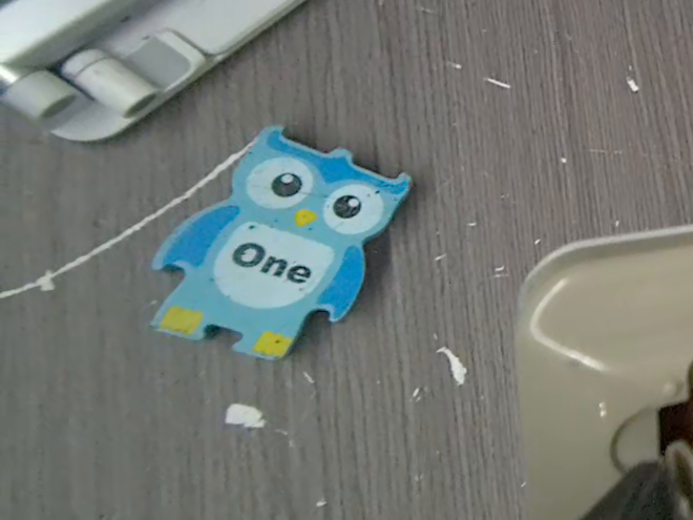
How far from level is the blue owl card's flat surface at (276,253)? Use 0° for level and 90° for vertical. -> 0 deg
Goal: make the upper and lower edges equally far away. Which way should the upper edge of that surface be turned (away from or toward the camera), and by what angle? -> turn it toward the camera by 5 deg
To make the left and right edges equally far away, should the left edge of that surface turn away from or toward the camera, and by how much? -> turn it toward the camera by 4 deg
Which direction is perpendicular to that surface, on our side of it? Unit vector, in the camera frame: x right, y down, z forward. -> [-0.01, -0.08, -1.00]
